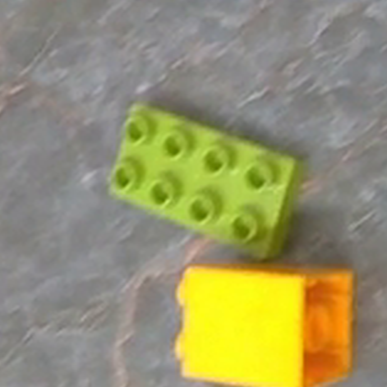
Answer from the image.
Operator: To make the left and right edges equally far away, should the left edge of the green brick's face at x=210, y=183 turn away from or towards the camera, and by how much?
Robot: turn it 32° towards the camera
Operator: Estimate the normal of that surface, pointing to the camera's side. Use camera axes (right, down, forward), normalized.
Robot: [-0.54, -0.05, -0.84]
